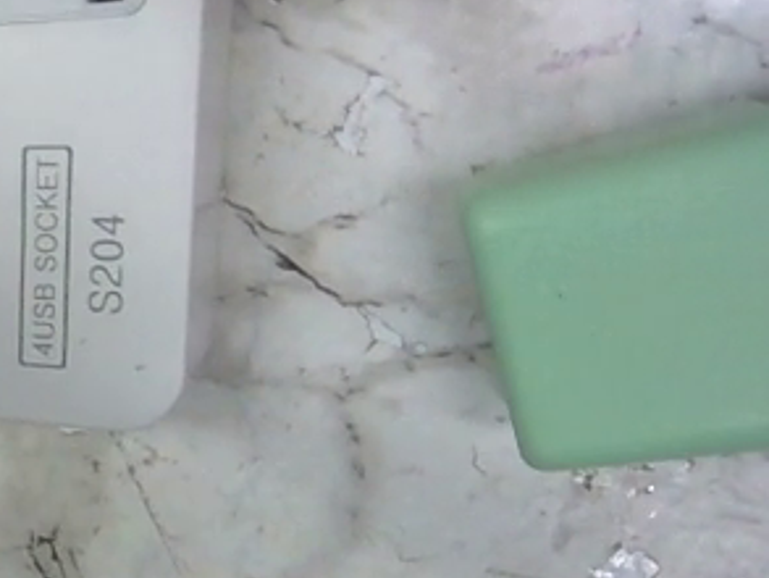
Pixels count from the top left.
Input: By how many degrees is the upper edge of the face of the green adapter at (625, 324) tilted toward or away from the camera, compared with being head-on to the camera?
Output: Toward by 14°
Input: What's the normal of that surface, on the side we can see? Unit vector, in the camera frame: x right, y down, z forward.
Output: (-0.05, 0.21, -0.98)
